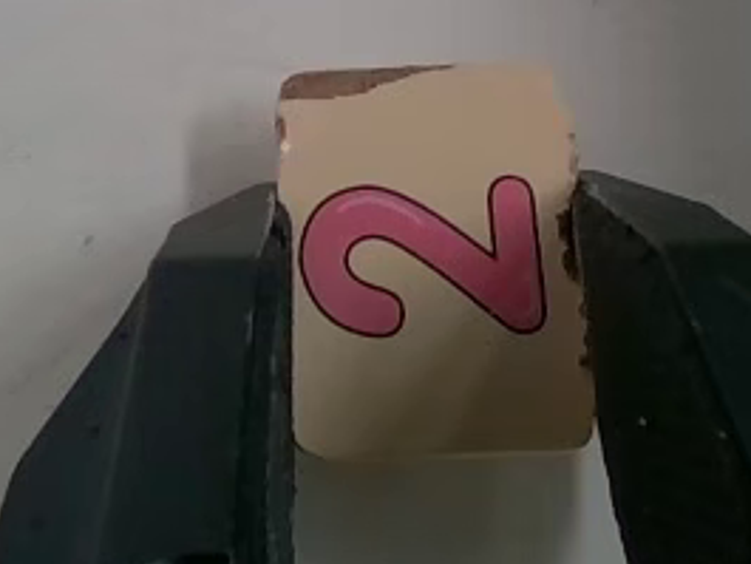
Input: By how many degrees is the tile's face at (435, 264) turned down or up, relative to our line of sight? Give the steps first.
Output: Normal (right, down, forward): x=0.05, y=-0.19, z=-0.98
Result: up by 12 degrees
